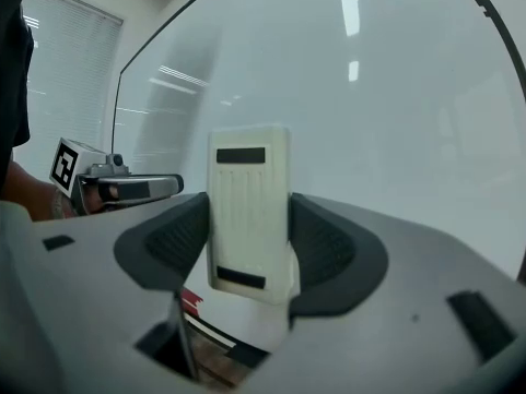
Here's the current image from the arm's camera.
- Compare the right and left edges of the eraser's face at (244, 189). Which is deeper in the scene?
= left
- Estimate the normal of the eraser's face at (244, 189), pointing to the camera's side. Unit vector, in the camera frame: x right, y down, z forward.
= [-0.20, 0.10, -0.97]
